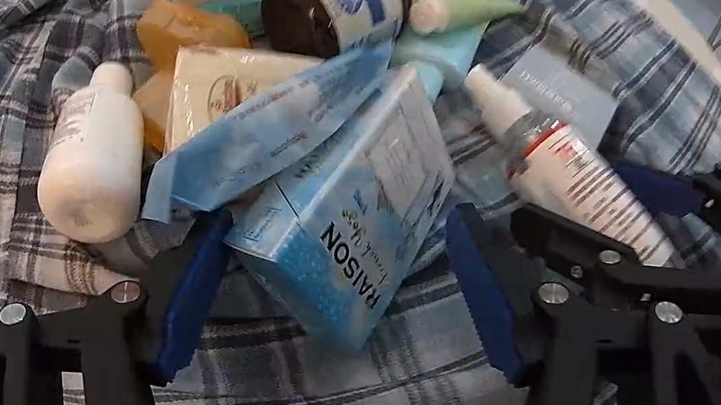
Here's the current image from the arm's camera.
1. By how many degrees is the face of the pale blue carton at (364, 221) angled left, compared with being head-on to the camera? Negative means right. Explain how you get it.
Normal (right, down, forward): [0.79, 0.11, -0.60]
Result: -53
